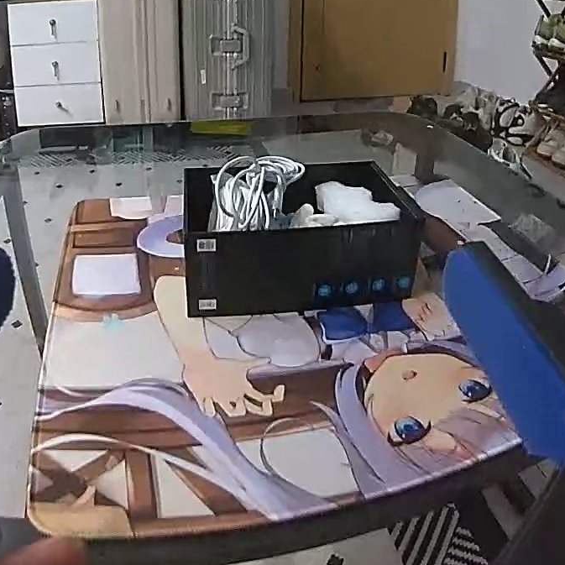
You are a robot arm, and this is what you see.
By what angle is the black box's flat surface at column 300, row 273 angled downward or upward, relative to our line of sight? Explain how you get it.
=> Normal (right, down, forward): x=0.19, y=0.56, z=-0.81
Result: down by 34°
